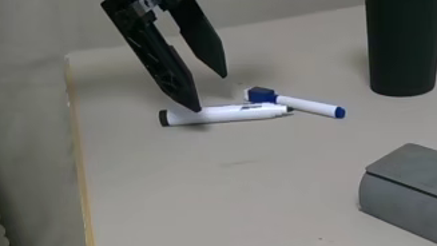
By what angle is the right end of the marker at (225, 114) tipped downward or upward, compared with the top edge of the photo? 5 deg upward.
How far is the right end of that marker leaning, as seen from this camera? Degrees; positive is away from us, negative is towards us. -3
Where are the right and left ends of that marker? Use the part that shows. (290, 108) and (159, 120)
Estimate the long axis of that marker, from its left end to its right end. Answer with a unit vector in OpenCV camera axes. (0.99, -0.11, -0.06)
